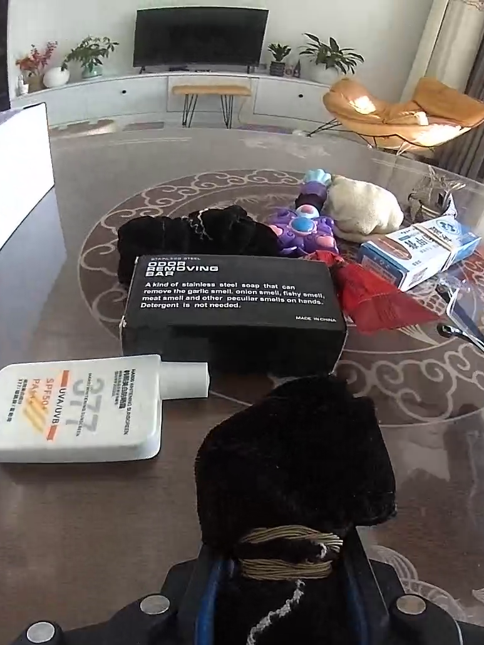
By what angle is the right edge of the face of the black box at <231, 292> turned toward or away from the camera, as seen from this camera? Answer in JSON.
{"direction": "away", "degrees": 5}
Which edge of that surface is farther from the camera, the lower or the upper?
upper
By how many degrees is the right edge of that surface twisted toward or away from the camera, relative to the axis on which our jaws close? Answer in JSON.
{"direction": "away", "degrees": 8}
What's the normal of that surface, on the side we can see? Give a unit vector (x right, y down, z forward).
(0.08, -0.72, -0.69)
